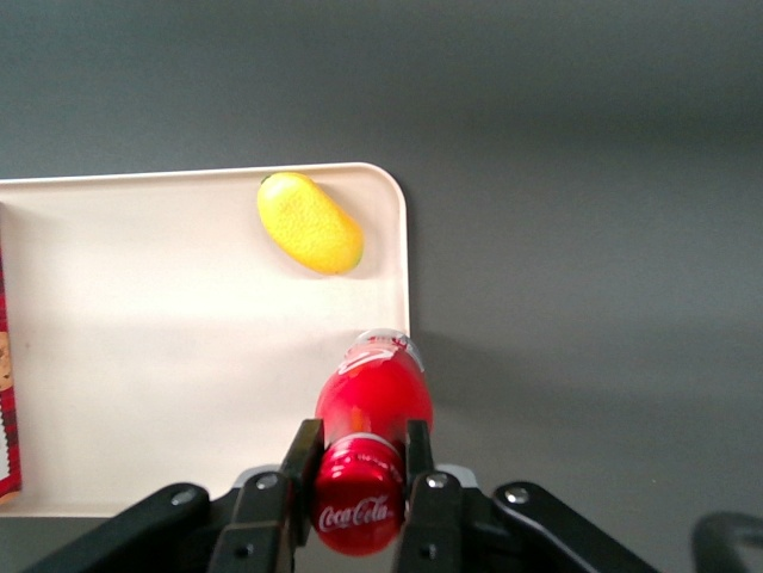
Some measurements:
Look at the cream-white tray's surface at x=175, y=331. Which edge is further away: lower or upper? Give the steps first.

Normal (right, down, forward): (-0.07, 0.07, -1.00)
Result: Lower.

